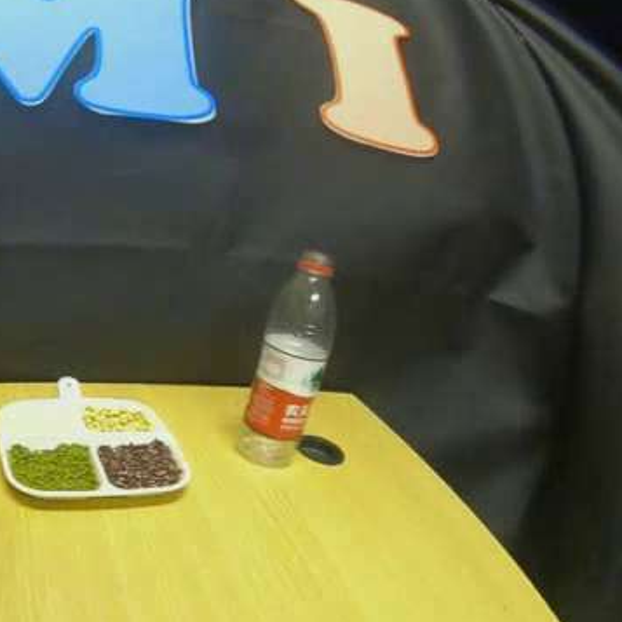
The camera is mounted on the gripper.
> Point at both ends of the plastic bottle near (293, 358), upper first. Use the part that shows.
(315, 251) and (262, 464)
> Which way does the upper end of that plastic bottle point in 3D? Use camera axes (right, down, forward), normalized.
x=0.23, y=-0.97, z=-0.05
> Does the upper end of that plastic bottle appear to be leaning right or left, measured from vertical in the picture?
Right.
